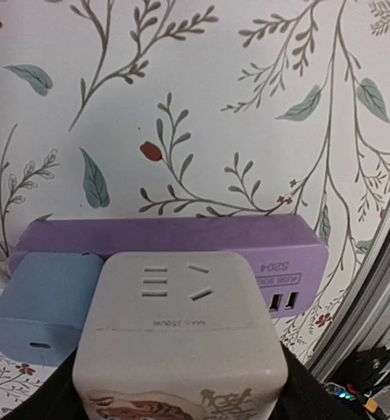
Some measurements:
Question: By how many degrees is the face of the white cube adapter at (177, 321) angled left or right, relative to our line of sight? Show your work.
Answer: Normal (right, down, forward): x=0.03, y=-0.91, z=-0.41
Result: 0°.

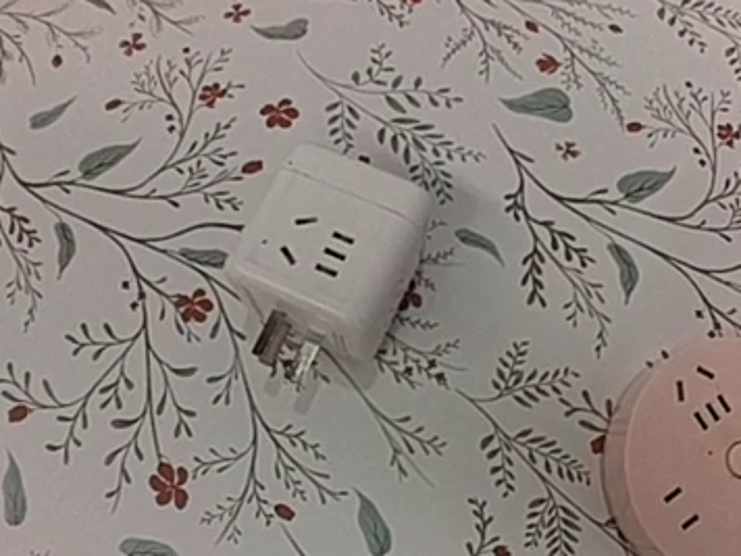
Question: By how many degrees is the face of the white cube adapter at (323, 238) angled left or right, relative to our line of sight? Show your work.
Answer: Normal (right, down, forward): x=-0.02, y=-0.31, z=-0.95
Result: Left by 5°.

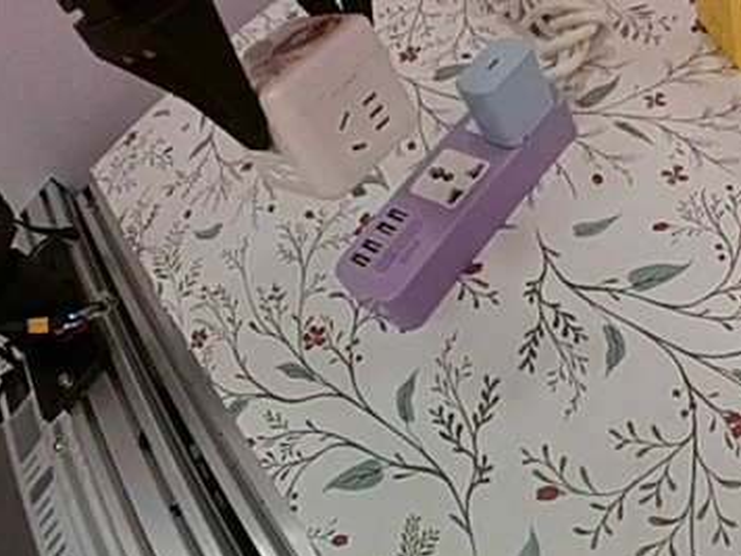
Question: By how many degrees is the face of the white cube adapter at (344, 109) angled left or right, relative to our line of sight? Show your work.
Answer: Normal (right, down, forward): x=0.63, y=0.25, z=-0.73
Result: Right by 37°.

